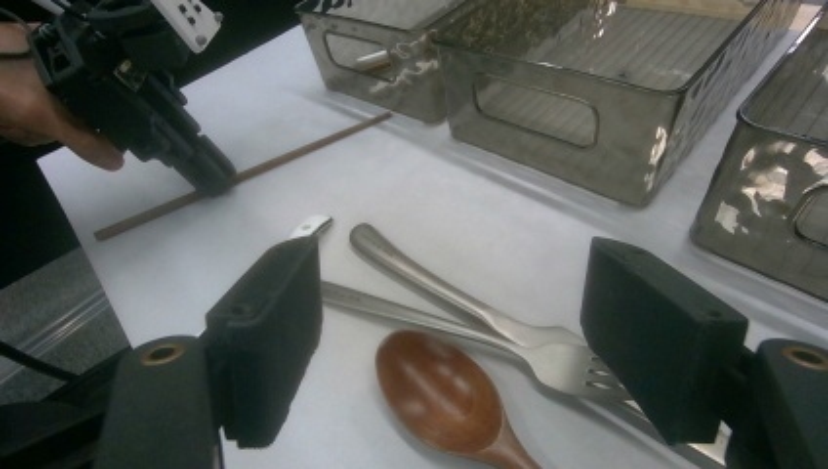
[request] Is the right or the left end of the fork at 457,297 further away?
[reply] left
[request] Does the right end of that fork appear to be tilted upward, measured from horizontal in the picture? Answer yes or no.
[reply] no
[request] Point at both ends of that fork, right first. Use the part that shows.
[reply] 575,361 and 348,238
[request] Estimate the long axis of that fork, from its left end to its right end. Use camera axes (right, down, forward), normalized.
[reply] x=0.77, y=0.37, z=-0.52
